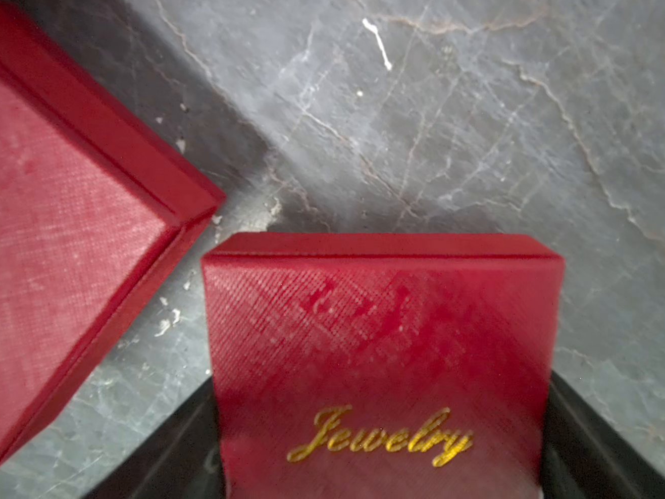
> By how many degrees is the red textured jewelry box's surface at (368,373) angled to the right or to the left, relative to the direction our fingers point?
2° to the right
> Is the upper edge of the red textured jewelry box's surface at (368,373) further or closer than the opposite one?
Closer
